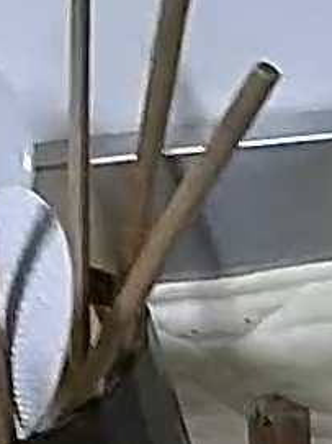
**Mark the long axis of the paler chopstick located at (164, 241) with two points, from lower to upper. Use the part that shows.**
(64, 421) and (267, 62)

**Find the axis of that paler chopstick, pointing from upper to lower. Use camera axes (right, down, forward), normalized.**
x=-0.42, y=0.74, z=0.53

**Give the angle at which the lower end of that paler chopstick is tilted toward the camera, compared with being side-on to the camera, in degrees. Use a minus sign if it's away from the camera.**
-35

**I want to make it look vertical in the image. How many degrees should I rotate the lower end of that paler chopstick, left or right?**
Turn it 30 deg right

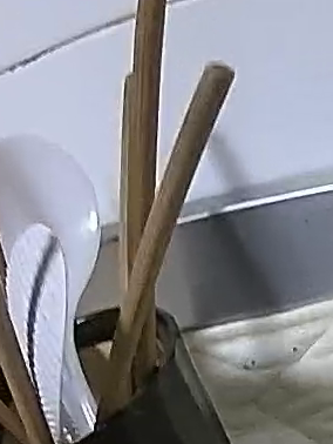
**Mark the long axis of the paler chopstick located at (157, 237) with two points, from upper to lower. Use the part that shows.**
(221, 63) and (108, 417)

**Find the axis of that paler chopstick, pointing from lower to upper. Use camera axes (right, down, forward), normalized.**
x=0.25, y=-0.82, z=-0.51

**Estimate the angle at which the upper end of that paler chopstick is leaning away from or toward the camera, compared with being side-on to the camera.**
34 deg toward

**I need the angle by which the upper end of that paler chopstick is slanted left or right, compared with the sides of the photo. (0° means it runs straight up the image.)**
18 deg right

